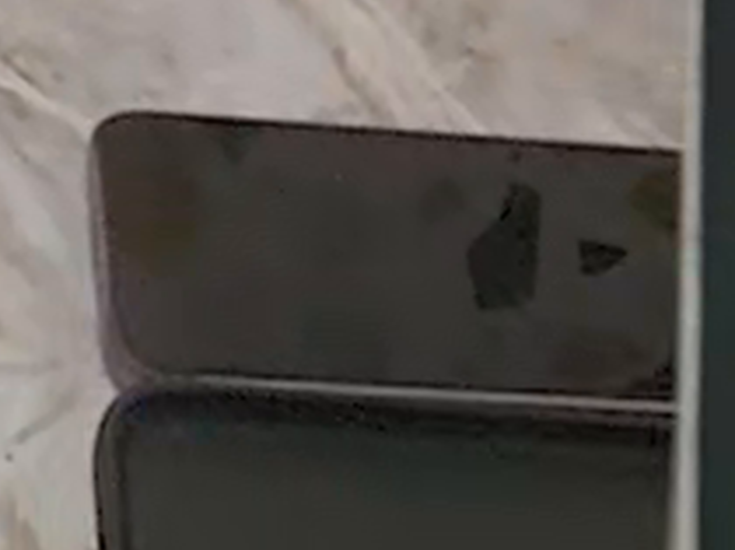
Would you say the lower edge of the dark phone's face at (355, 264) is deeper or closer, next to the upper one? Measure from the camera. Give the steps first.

Normal (right, down, forward): (0.22, -0.73, -0.65)
Result: Closer.

